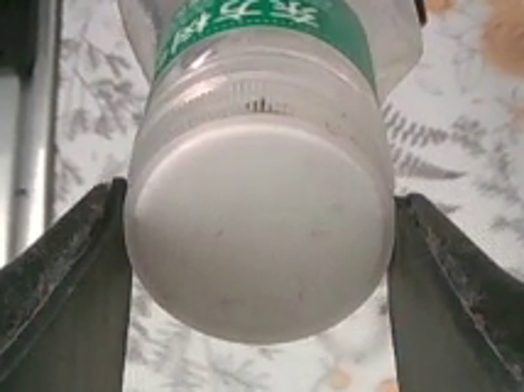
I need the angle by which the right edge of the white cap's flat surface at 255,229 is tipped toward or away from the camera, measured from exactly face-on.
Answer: 0°
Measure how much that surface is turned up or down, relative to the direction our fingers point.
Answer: 27° up
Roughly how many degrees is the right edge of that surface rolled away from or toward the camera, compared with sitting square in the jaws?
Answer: 1° away
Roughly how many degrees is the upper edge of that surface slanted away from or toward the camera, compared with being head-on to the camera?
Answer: 31° toward
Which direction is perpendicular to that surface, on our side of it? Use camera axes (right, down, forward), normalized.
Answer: [0.01, 0.49, -0.87]
